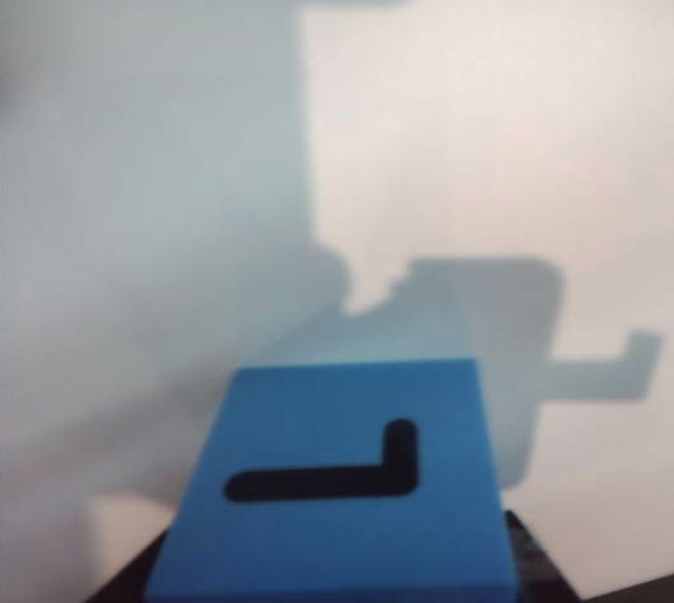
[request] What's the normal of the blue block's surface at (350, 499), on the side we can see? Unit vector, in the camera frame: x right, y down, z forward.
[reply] (-0.07, -0.88, -0.46)
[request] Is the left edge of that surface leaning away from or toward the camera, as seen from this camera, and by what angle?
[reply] 6° away from the camera
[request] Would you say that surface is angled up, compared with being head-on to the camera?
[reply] Yes
